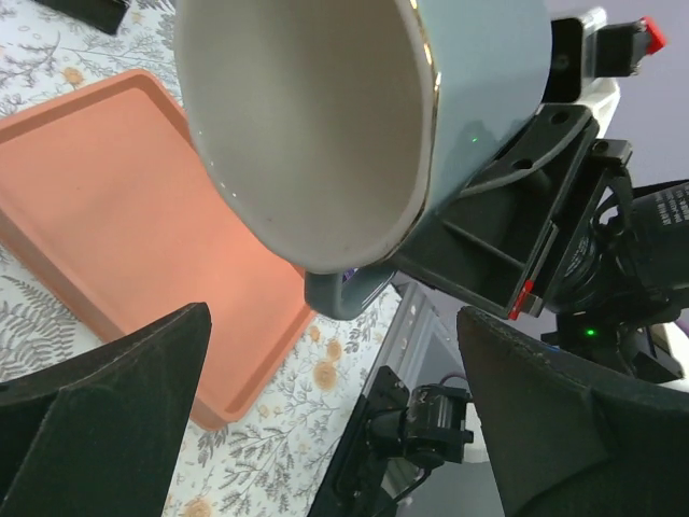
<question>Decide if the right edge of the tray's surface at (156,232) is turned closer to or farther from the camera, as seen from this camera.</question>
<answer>Farther from the camera</answer>
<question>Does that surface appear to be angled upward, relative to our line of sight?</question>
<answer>Yes</answer>
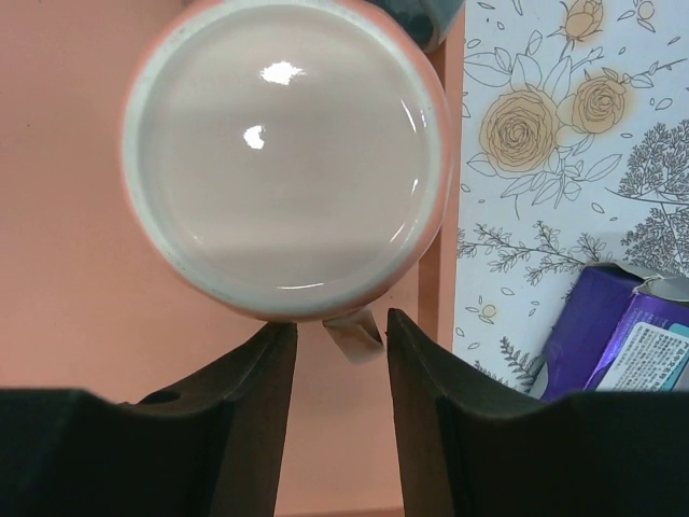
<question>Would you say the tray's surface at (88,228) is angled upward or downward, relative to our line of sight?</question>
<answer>Downward</answer>
